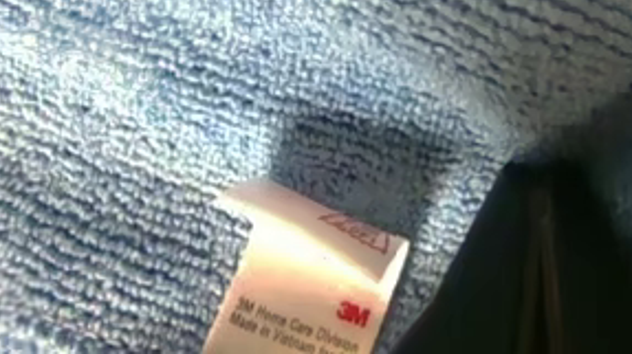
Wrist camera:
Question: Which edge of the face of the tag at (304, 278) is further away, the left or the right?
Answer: the left edge

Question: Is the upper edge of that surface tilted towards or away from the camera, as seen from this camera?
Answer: towards the camera

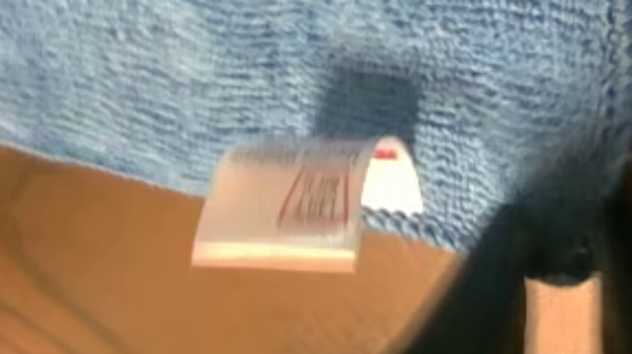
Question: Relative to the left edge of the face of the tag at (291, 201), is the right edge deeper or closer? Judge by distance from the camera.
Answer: closer

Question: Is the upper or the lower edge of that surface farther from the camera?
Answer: the upper edge

